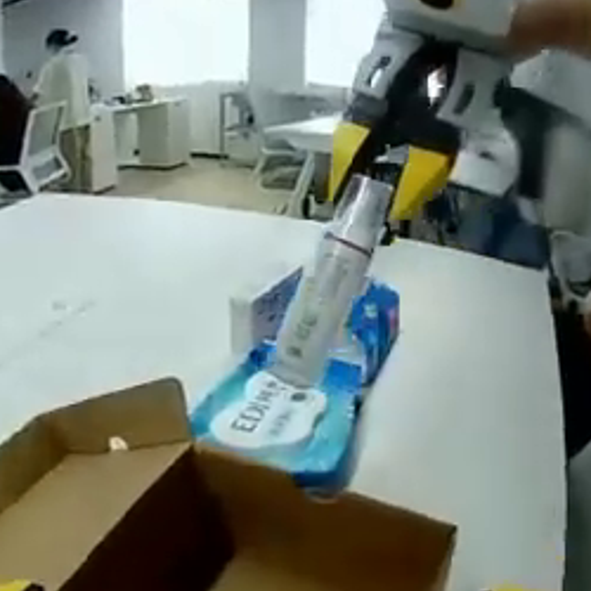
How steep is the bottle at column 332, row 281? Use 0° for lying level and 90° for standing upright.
58 deg
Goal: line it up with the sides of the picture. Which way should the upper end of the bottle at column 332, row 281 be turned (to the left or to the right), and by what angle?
turn it 23 deg to the left
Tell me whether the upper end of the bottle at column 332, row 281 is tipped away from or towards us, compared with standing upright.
away from us
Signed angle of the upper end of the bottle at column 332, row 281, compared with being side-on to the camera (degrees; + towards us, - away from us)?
-4
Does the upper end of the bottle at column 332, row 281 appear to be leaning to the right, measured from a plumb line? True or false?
true
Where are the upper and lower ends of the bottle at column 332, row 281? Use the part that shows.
column 375, row 179 and column 289, row 383
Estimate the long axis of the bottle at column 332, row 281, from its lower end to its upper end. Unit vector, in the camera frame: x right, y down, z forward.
(0.39, -0.92, 0.00)
